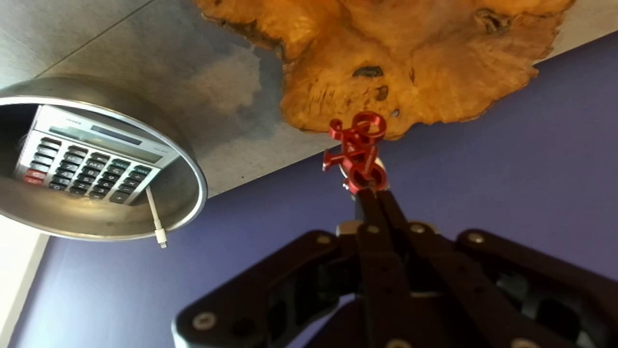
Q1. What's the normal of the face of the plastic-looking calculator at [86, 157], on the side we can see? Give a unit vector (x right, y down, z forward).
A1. [0.05, 0.86, -0.50]

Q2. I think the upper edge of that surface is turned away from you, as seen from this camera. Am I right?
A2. No.

